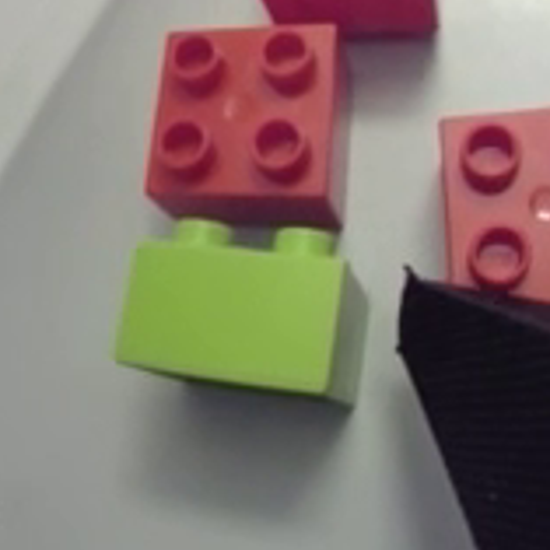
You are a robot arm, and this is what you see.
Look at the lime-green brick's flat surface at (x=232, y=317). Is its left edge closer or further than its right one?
Further

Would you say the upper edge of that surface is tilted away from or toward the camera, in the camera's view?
Away

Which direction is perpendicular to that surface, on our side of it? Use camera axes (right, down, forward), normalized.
(-0.21, -0.23, -0.95)

